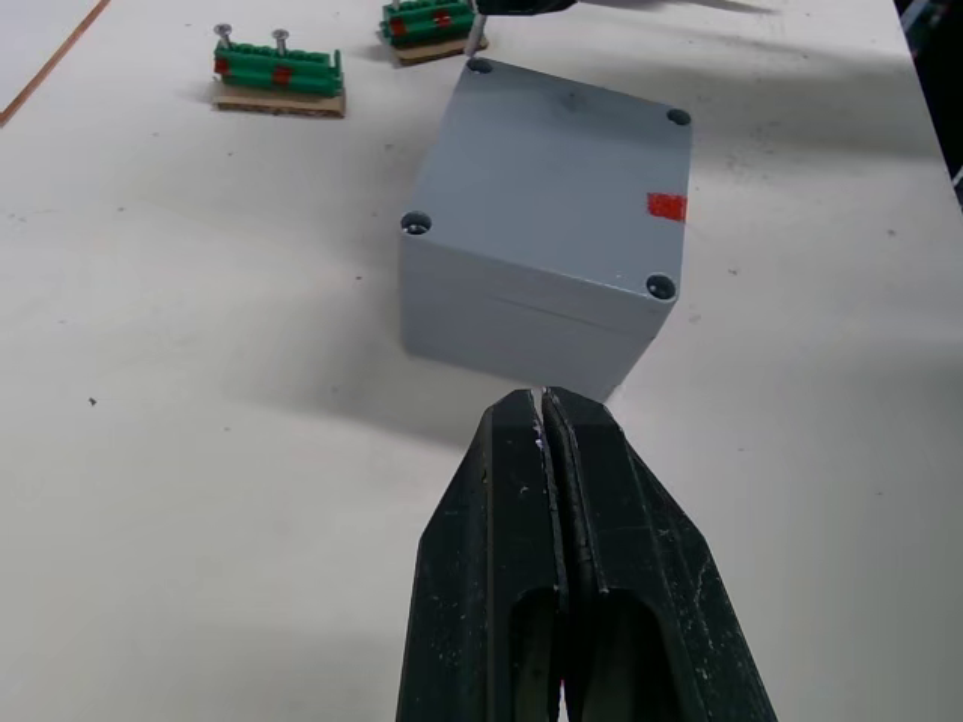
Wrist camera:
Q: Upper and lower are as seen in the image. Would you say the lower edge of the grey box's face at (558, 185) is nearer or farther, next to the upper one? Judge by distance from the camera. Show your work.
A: Normal (right, down, forward): x=0.10, y=-0.49, z=-0.87
Result: Nearer.
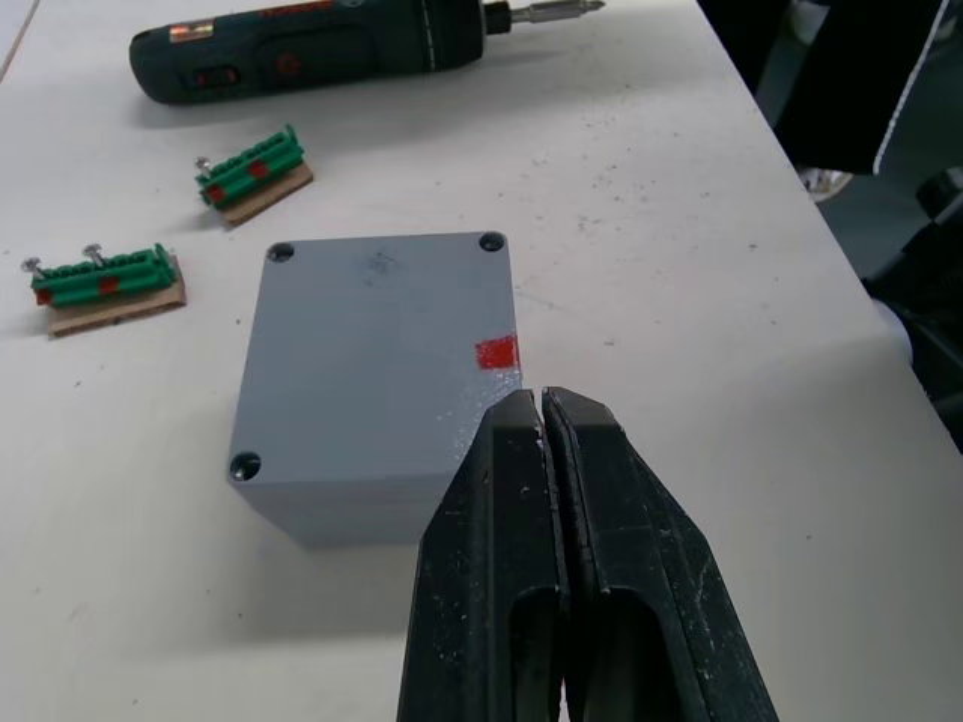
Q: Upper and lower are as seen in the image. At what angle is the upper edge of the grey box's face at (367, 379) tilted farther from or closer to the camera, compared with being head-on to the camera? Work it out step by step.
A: Normal (right, down, forward): x=-0.02, y=-0.51, z=-0.86
Result: 30° farther from the camera.
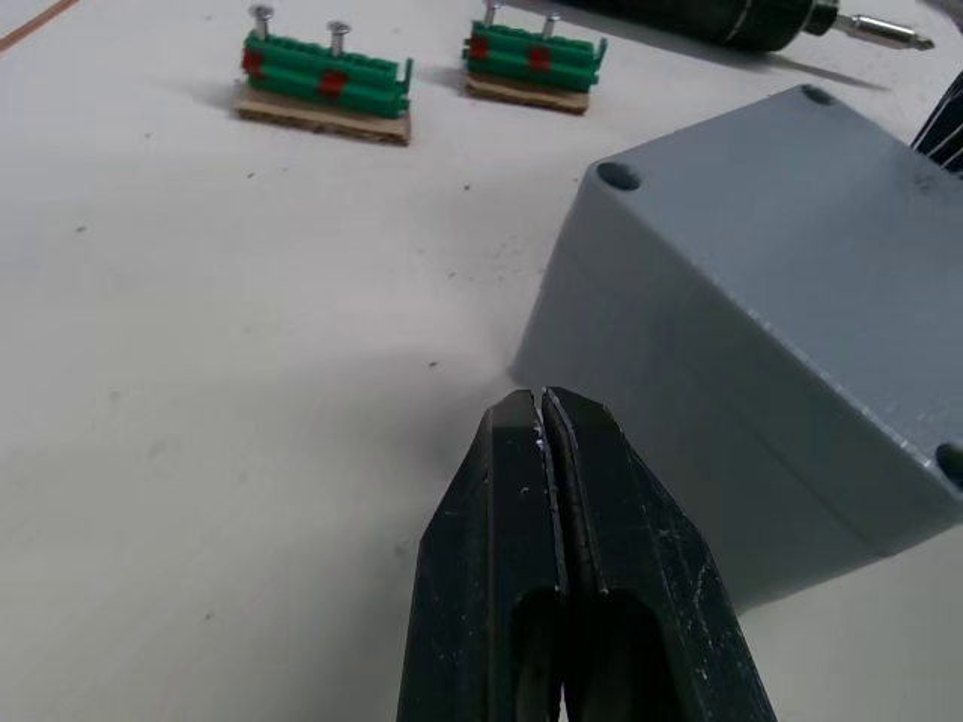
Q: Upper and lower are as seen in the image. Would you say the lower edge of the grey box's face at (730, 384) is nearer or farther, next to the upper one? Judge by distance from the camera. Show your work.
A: Normal (right, down, forward): x=-0.77, y=0.40, z=-0.50
Result: Farther.
